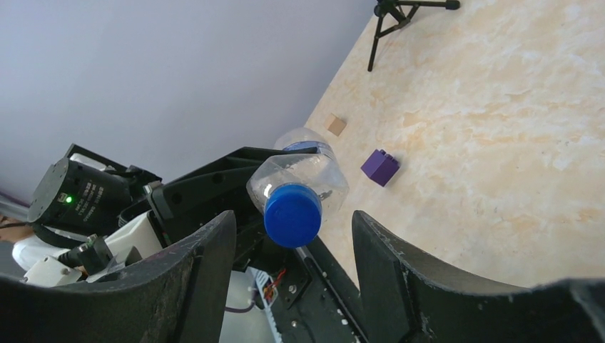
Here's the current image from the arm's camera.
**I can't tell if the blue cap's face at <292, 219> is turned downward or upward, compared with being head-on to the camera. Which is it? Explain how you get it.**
Normal (right, down, forward): (-0.12, 0.12, -0.99)
Result: down

